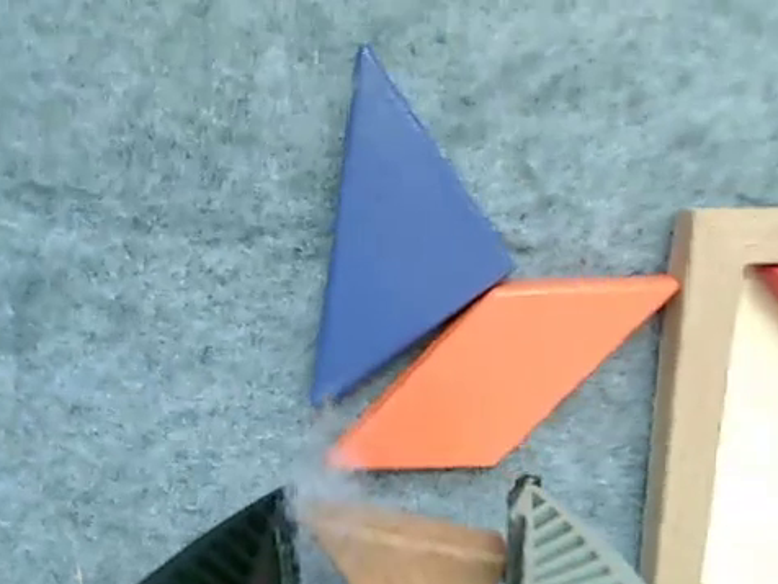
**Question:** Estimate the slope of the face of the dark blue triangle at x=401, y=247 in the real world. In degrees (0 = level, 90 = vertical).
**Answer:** 2°.

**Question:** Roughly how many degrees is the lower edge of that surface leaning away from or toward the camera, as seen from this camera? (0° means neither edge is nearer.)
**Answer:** 7° away.

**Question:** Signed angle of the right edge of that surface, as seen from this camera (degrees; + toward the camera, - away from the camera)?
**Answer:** -1

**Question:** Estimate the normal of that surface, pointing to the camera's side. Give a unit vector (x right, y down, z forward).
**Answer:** x=0.00, y=0.18, z=-0.98

